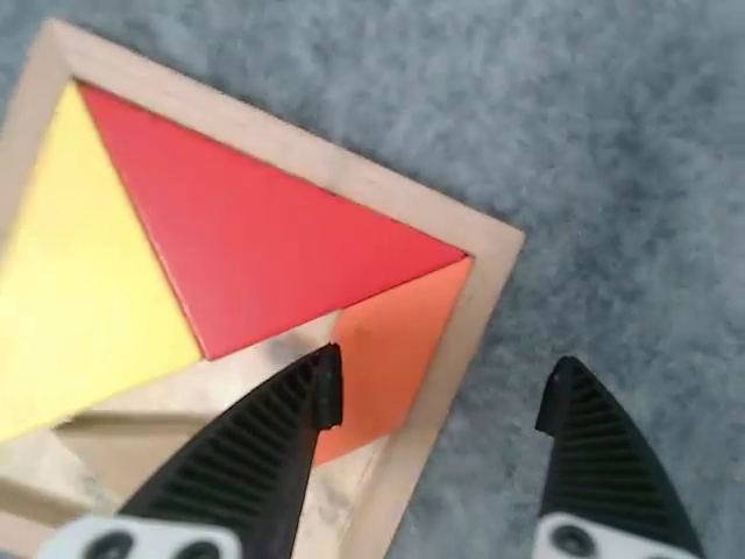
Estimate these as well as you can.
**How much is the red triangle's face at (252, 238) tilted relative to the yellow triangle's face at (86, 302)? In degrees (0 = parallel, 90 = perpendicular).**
3 degrees

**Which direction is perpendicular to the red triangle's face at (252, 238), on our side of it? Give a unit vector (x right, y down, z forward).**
x=0.09, y=0.05, z=-0.99

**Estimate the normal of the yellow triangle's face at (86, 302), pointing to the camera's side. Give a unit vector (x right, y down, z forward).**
x=0.05, y=0.08, z=-1.00

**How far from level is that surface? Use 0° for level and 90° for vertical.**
2 degrees

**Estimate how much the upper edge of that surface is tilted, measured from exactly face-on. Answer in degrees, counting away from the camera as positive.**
-8

